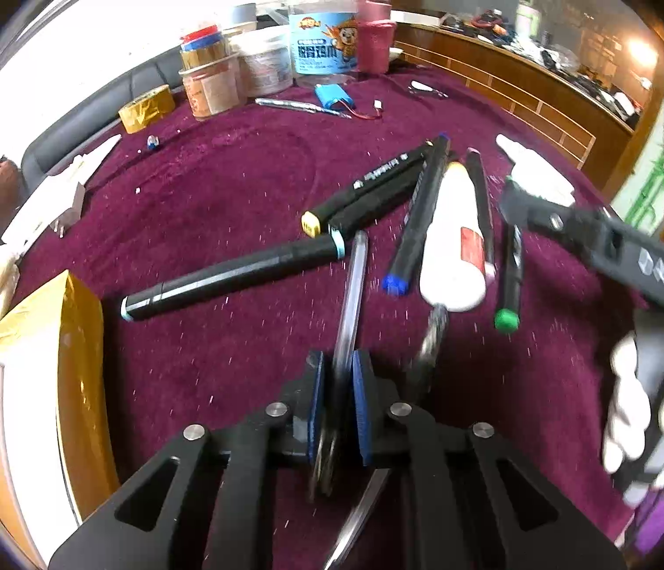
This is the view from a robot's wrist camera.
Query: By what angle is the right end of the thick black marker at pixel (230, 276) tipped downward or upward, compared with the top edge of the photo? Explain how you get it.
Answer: Ends: right (344, 244); left (120, 312)
Result: 17° upward
